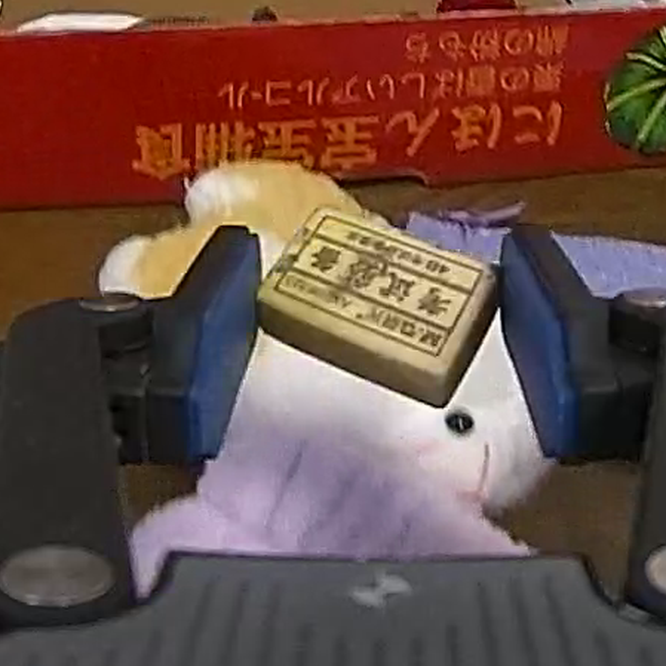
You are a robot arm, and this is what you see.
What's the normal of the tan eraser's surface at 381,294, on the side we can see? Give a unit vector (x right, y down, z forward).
x=-0.02, y=-0.58, z=-0.82

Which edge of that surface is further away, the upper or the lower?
upper

